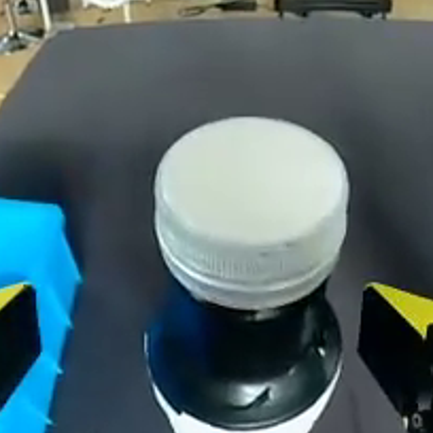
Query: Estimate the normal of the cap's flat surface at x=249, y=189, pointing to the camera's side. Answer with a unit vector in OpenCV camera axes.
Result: x=0.00, y=-0.58, z=-0.81
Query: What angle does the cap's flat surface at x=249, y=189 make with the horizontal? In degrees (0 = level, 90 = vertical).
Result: 7°
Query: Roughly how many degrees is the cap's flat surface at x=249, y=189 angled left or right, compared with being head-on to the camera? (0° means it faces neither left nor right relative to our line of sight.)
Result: right by 4°
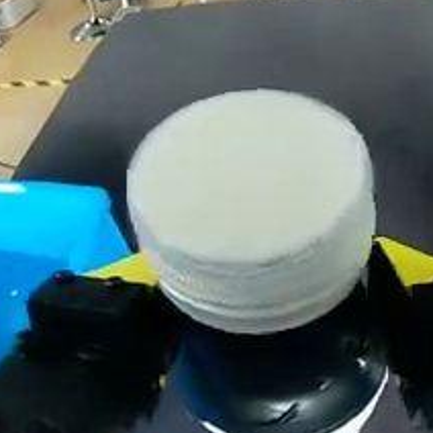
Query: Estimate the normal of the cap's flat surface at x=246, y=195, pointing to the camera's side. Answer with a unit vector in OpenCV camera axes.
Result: x=-0.15, y=-0.35, z=-0.92
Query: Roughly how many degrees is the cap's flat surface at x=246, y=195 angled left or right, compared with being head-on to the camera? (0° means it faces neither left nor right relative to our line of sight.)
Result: left by 5°
